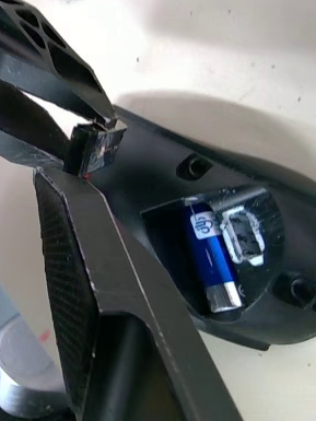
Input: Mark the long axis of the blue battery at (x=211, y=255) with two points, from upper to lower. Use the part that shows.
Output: (x=197, y=202) and (x=225, y=311)
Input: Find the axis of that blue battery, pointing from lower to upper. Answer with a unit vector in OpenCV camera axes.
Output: (-0.19, -0.98, 0.09)
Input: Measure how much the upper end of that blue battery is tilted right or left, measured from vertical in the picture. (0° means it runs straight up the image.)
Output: 14 deg left
